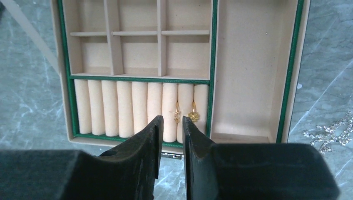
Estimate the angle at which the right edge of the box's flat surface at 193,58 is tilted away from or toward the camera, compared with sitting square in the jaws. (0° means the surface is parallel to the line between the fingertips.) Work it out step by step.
Normal (right, down, forward): (-0.17, 0.23, -0.96)
Line between the fingertips: (1.00, 0.00, -0.02)
Result: toward the camera by 8°
